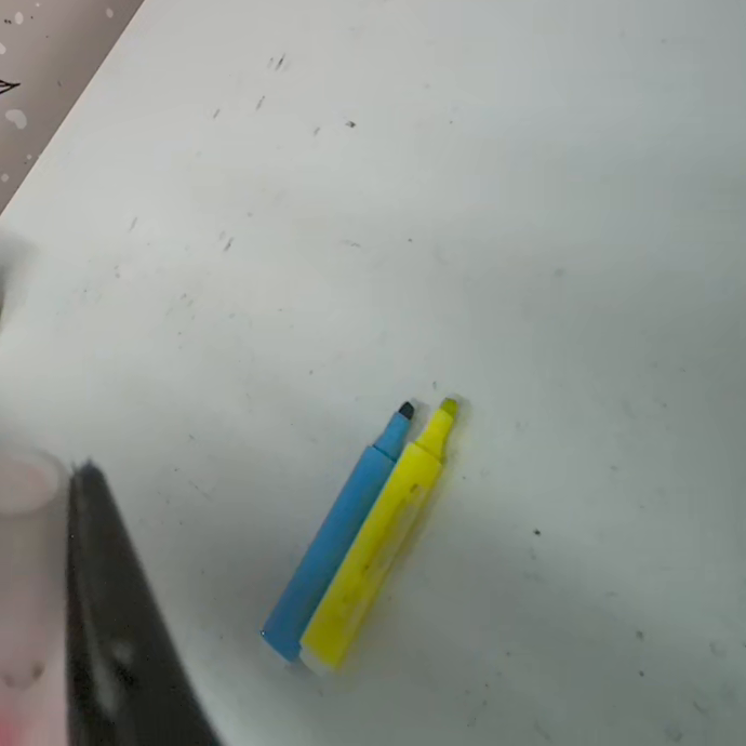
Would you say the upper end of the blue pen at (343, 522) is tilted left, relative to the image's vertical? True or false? False
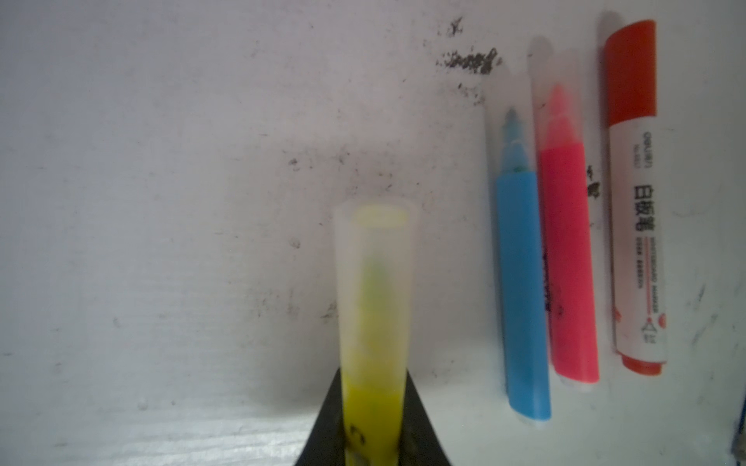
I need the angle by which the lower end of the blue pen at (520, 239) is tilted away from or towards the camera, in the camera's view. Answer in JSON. {"direction": "away", "degrees": 4}
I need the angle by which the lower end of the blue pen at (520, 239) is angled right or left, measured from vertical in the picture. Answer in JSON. {"direction": "right", "degrees": 3}
